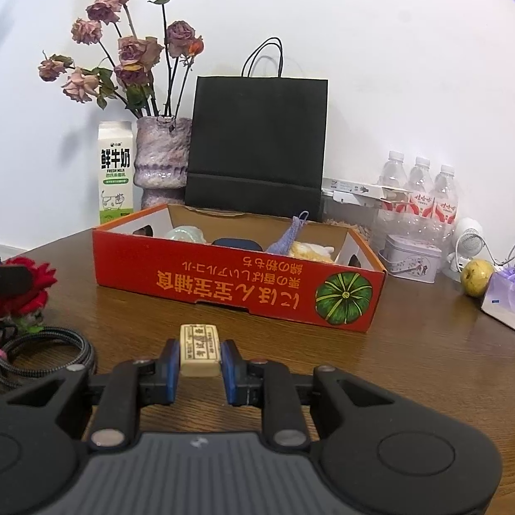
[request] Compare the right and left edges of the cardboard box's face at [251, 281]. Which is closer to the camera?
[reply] the right edge
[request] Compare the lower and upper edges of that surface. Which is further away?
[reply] the lower edge
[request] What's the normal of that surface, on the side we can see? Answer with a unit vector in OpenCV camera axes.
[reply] (-0.13, 0.33, -0.93)
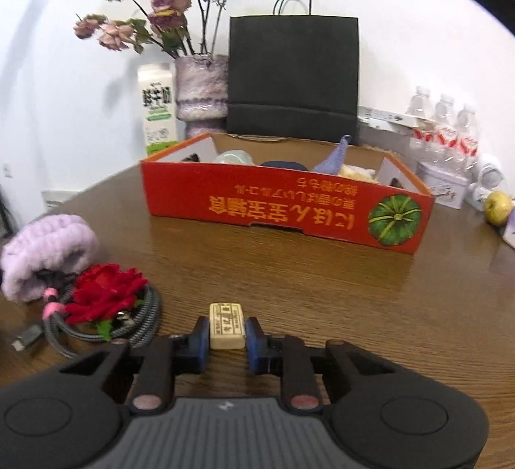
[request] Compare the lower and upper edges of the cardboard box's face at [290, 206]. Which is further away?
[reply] the lower edge
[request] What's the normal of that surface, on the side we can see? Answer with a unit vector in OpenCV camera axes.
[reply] (-0.22, 0.51, -0.83)
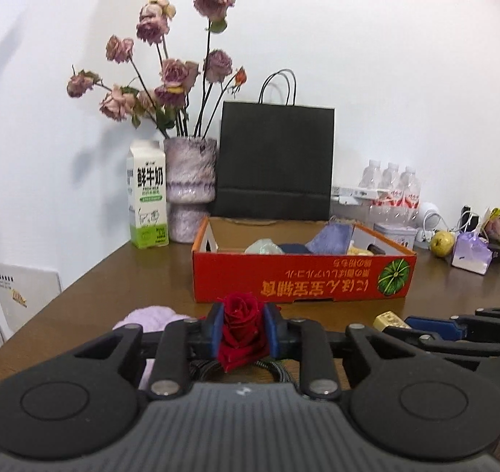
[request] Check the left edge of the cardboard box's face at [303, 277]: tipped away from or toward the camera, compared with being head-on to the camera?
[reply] toward the camera
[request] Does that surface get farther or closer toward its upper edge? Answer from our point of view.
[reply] closer
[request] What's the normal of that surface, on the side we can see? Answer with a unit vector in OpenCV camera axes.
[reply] (0.08, 0.31, -0.95)
